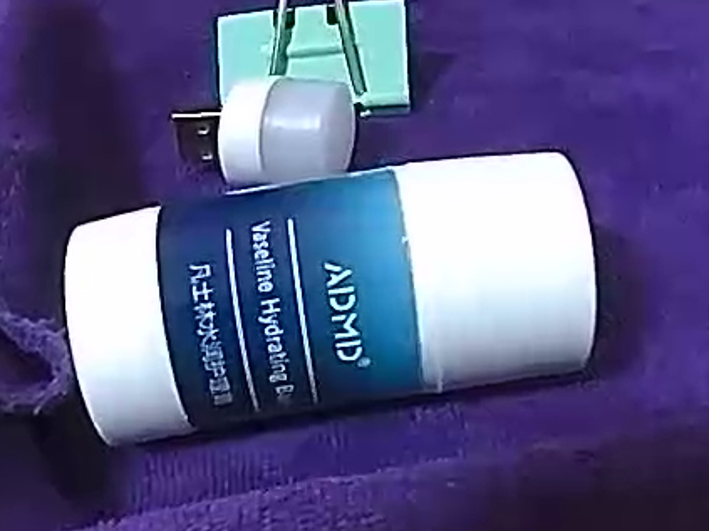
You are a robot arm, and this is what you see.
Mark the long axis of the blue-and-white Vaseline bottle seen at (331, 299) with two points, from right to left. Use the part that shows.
(594, 256) and (71, 360)
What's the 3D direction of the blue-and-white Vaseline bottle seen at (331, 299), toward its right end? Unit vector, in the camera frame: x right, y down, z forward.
(0.98, -0.18, 0.04)
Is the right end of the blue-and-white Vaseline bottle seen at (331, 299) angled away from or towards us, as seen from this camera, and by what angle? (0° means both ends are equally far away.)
1° away from us
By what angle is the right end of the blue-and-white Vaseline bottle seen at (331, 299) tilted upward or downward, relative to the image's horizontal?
11° upward
